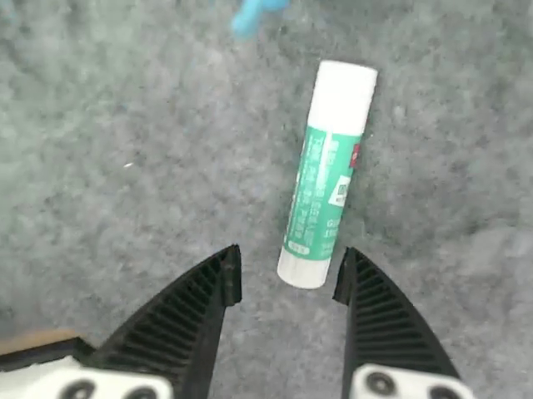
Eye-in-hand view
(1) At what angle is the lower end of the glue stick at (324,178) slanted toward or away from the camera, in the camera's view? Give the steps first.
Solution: Ends: lower (299,287); upper (352,63)
Axis, upper to lower (right, down, forward): x=-0.17, y=0.93, z=0.32
Result: 15 degrees away.
